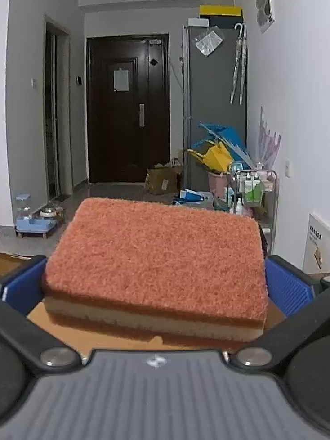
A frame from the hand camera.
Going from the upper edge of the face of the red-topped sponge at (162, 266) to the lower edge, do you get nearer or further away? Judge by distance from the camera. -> nearer
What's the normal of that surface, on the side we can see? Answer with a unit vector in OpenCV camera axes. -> x=0.09, y=-0.77, z=-0.63
